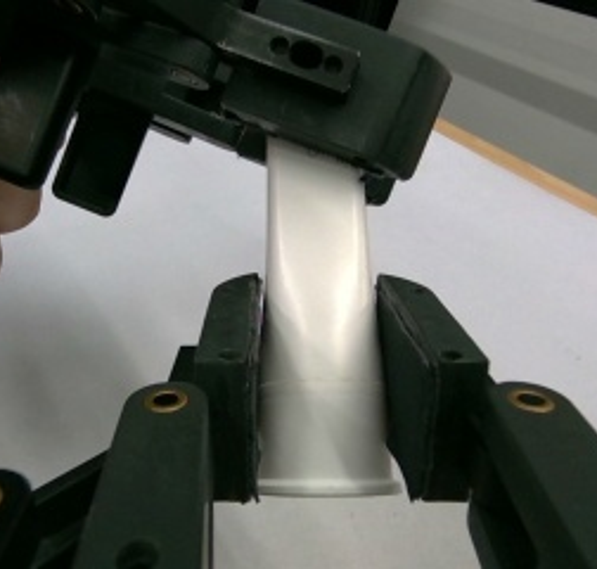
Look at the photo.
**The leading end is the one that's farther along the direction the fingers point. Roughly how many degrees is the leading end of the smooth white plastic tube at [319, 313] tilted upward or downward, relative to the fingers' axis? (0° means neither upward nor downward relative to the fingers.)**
54 deg upward

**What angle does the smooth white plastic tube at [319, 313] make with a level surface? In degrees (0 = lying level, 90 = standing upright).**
34 deg

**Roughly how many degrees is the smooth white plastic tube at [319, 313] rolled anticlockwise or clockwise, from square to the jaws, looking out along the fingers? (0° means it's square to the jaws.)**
2 deg clockwise

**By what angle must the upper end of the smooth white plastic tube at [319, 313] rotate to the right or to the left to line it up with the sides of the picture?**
0 deg

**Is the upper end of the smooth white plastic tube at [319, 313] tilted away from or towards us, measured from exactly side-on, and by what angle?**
17 deg away from us

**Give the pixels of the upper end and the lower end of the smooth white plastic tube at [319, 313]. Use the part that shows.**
[318, 138] and [319, 494]

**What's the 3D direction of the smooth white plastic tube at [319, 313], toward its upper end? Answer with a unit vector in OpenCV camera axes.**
(0.01, -0.95, 0.31)

